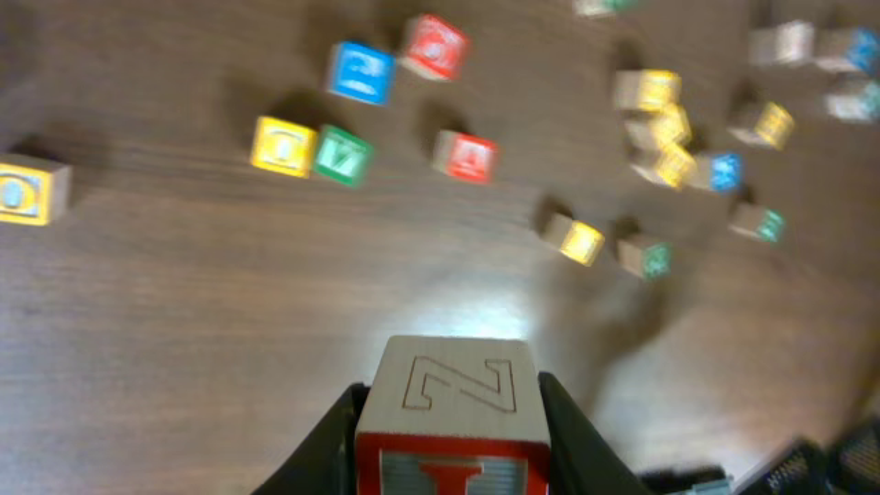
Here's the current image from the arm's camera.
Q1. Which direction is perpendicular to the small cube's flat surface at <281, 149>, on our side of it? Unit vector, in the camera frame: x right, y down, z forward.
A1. [0.37, 0.32, -0.87]

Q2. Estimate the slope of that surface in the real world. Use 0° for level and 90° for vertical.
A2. 1°

